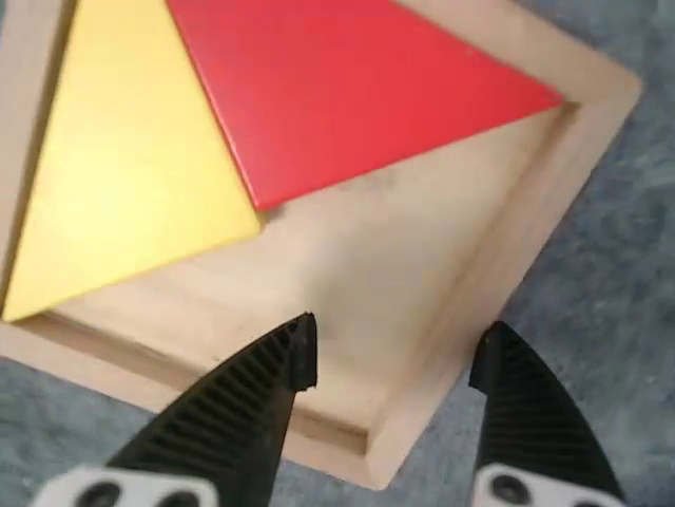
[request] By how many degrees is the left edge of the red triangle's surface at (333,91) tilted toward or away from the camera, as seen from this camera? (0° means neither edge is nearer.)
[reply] away from the camera by 3°
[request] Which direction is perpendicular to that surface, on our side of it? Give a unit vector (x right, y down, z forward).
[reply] (-0.04, 0.34, -0.94)
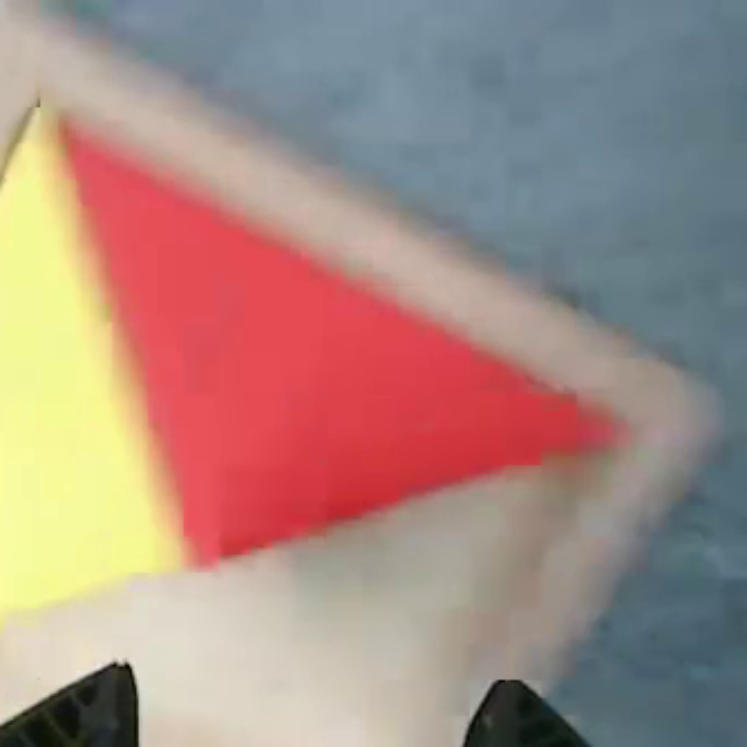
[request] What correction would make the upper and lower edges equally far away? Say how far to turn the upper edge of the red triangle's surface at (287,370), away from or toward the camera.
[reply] turn it away from the camera by 3°
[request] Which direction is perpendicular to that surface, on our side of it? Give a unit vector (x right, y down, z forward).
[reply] (0.15, 0.05, -0.99)
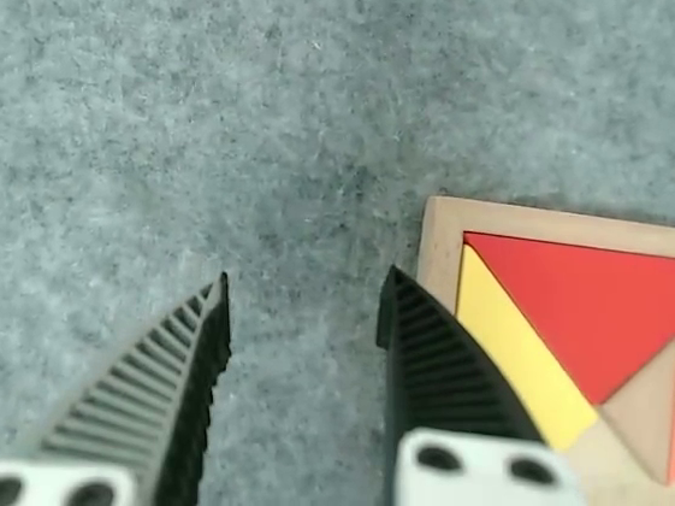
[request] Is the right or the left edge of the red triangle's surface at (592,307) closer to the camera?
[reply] the left edge
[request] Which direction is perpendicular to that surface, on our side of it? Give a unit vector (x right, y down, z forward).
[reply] (0.15, 0.05, -0.99)
